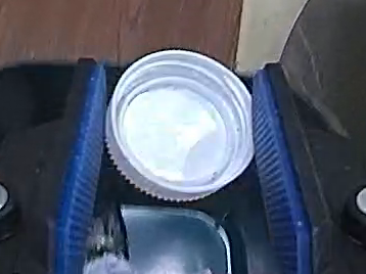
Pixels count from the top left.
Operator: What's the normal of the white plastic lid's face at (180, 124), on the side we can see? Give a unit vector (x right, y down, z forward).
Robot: (0.15, -0.26, -0.95)
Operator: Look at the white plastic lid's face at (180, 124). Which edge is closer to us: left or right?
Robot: left
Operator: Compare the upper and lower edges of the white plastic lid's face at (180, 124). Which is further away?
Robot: upper
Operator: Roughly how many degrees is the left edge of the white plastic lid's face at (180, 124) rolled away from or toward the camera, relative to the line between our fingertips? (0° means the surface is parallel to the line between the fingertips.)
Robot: 7° toward
